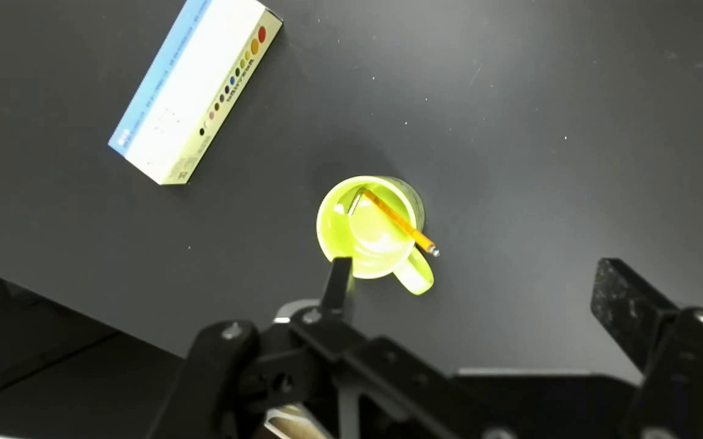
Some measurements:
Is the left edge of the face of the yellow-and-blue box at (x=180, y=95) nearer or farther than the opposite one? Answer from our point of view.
Farther
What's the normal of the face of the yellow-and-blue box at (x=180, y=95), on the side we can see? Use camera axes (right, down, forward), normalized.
(-0.21, 0.13, -0.97)
